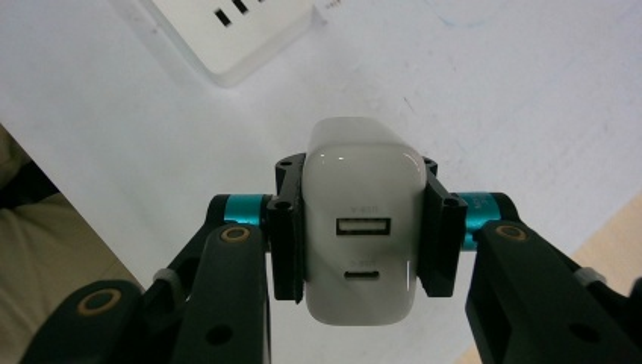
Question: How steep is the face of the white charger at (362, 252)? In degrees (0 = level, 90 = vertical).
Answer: 17°

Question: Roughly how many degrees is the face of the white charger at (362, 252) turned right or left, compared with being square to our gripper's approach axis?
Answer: 0°

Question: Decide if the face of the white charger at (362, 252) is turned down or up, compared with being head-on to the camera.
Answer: down

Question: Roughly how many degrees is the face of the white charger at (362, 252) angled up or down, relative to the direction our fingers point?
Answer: up by 2°

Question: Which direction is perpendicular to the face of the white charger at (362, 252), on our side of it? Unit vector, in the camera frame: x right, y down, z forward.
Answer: x=0.01, y=0.27, z=-0.96

